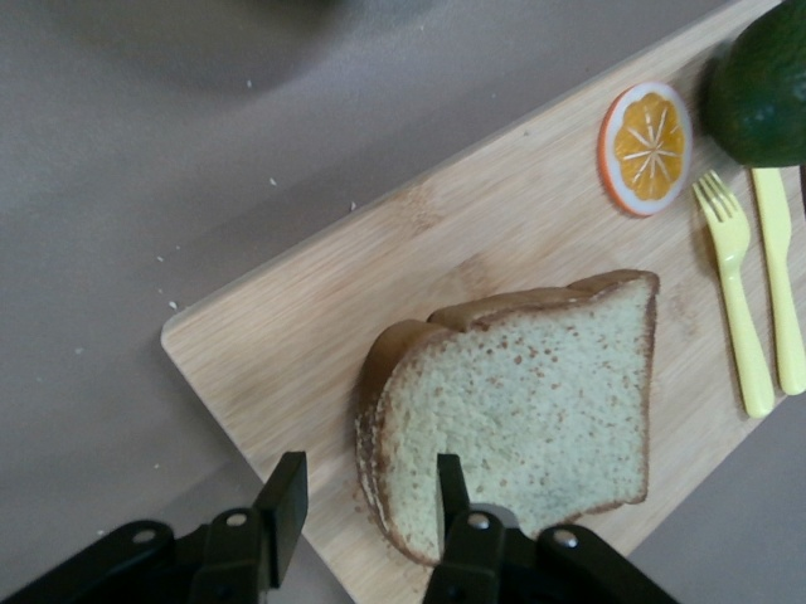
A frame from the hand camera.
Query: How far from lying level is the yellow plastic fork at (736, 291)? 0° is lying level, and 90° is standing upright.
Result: 3°.
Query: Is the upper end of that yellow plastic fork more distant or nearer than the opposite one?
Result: Nearer.
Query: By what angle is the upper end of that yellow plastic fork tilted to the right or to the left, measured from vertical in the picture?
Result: To the left by 10°.
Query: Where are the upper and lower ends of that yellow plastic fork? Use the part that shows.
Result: (714, 169) and (759, 417)
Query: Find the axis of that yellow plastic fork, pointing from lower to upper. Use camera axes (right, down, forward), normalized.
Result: [-0.43, -0.81, -0.40]
